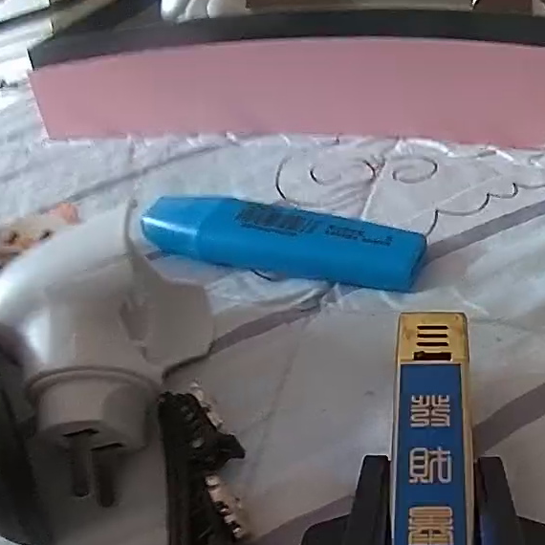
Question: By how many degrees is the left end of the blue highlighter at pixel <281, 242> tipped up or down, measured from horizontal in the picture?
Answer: 10 degrees up

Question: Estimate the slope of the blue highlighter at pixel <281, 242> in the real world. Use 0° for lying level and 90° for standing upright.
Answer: 2 degrees

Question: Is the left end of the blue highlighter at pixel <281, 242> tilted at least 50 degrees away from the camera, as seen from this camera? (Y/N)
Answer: N

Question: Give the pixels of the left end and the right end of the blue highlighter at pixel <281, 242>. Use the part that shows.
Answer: <139, 219> and <424, 267>

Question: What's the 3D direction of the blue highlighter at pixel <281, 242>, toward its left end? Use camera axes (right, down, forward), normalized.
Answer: (-0.88, -0.17, 0.44)

